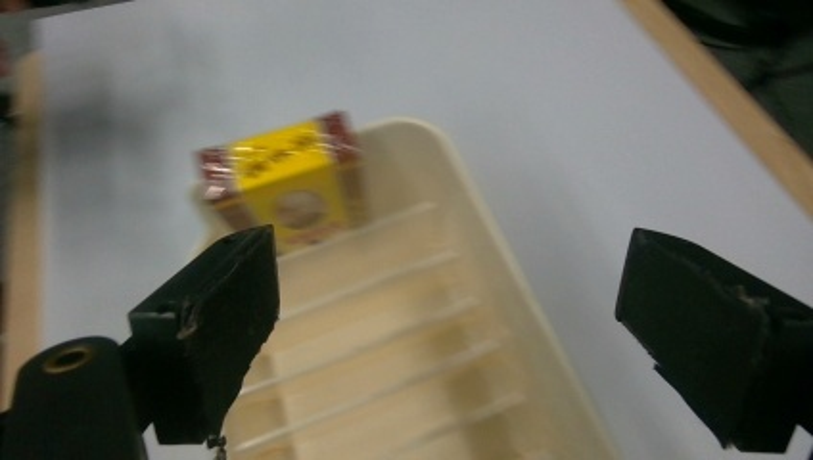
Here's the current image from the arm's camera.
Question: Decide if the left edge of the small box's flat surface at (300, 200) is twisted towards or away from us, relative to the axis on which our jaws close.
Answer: Towards us.

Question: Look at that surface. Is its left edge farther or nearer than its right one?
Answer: Nearer.

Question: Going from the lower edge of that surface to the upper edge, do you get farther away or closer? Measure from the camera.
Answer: Closer.

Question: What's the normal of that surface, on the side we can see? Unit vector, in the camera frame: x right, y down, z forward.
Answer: [0.36, 0.83, -0.42]

